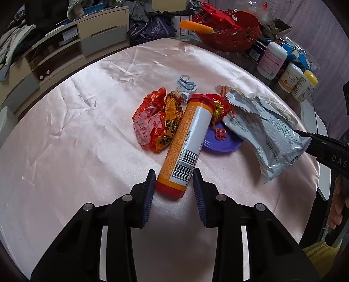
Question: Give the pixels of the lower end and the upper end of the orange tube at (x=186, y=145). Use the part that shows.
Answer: (x=167, y=195) and (x=204, y=93)

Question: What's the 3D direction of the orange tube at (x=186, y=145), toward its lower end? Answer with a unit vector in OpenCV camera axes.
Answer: [-0.36, 0.91, -0.19]

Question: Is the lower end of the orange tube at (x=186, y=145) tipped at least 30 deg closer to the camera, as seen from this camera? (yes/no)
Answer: No.

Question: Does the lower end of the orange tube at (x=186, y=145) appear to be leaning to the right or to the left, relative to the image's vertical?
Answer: Left.

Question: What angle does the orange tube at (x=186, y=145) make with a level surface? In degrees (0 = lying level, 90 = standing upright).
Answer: 17 deg.

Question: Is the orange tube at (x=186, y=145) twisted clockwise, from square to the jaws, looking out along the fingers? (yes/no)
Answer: Yes.

